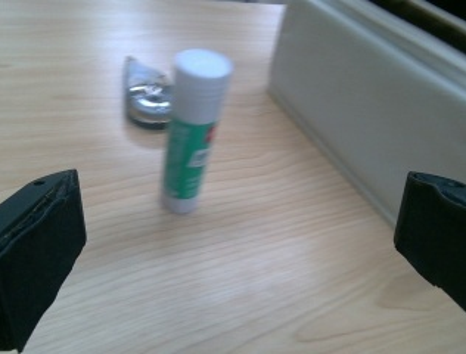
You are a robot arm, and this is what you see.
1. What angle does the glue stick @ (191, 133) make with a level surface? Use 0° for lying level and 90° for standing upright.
88 degrees
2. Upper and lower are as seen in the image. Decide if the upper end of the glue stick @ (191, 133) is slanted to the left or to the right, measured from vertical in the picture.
to the right
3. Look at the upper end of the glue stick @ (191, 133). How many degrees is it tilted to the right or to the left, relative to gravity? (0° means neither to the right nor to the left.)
0 degrees
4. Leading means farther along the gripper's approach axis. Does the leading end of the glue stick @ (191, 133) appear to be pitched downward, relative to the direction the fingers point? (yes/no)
yes
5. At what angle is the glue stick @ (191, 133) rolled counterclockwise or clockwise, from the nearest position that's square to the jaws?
clockwise by 12 degrees
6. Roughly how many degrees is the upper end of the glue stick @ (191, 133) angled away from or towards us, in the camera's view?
towards us by 39 degrees
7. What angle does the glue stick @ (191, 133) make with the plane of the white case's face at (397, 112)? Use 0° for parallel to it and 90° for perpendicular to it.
6 degrees
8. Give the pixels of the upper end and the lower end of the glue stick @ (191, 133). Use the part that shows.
(207, 50) and (176, 212)
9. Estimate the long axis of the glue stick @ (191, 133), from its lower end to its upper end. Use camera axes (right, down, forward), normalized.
(0.24, -0.71, -0.66)
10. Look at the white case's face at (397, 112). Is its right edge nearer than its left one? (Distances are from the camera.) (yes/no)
yes
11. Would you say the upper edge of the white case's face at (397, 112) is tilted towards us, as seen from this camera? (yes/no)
yes
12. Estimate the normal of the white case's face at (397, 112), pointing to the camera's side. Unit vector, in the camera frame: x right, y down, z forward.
(-0.88, 0.24, -0.41)
